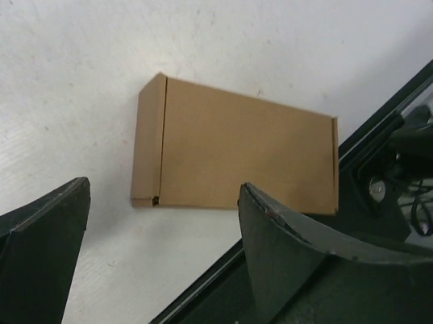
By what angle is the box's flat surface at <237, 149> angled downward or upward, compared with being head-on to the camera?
up by 7°
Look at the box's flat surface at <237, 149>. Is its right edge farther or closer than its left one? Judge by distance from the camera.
farther
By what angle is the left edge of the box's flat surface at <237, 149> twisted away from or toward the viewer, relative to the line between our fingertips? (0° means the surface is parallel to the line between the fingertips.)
toward by 25°
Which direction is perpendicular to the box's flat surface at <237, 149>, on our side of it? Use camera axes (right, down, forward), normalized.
x=0.53, y=-0.07, z=-0.84
